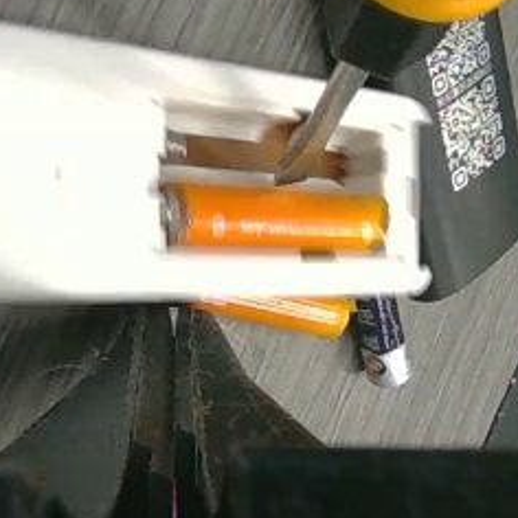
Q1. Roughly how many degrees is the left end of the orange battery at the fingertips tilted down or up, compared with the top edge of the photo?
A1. up by 3°

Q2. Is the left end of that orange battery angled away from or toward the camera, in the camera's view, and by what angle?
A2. toward by 39°

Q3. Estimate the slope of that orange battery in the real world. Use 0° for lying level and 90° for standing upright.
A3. 5°

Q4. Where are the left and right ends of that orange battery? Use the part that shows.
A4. <162, 213> and <387, 226>

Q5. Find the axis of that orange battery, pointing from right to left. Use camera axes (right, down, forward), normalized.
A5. (-0.80, -0.02, -0.60)

